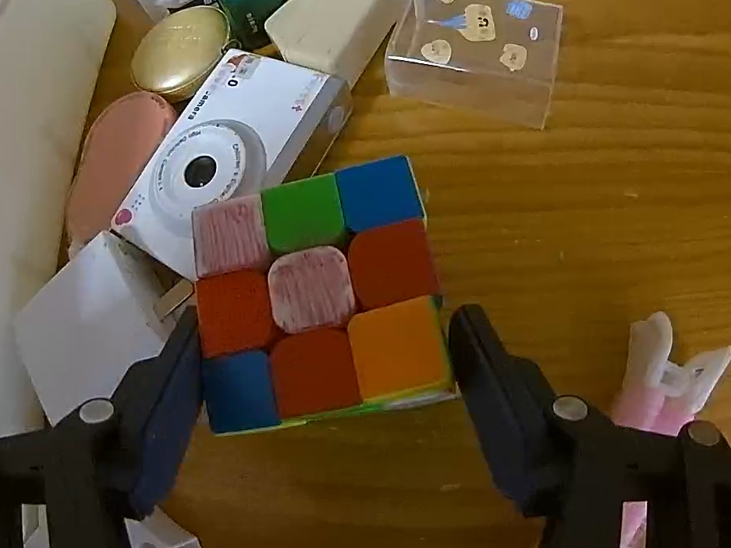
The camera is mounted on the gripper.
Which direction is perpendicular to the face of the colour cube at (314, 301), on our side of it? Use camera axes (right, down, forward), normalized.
(-0.10, -0.29, -0.95)
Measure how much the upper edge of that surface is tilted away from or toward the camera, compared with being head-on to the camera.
14° away
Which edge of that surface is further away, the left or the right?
left
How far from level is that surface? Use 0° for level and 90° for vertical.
4°
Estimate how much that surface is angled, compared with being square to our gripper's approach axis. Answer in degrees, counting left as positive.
12
